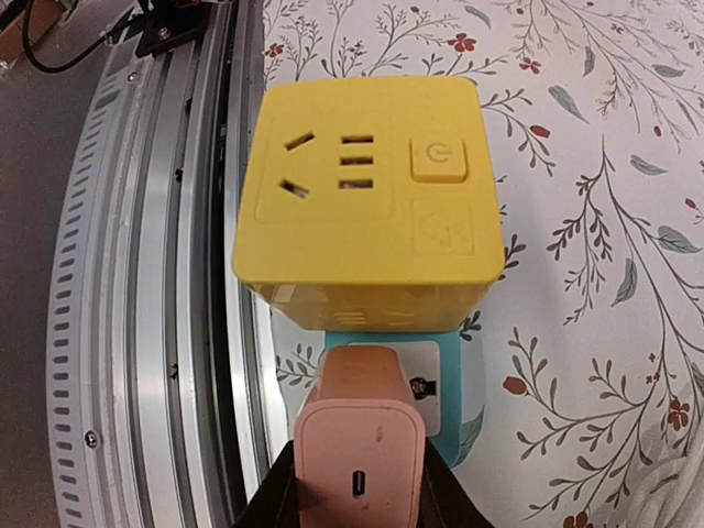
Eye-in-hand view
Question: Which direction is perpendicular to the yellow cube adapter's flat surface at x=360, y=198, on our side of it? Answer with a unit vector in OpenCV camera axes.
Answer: x=-0.11, y=-0.31, z=-0.94

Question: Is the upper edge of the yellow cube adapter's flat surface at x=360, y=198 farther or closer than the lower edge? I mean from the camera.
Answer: farther

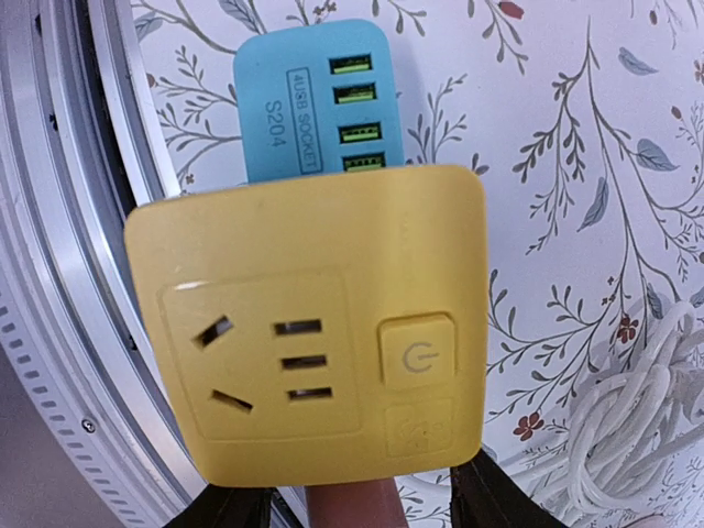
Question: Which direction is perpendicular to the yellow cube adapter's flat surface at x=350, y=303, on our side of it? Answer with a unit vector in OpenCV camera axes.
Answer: x=0.03, y=0.24, z=-0.97

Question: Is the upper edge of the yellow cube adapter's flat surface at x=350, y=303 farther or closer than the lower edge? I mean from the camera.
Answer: closer

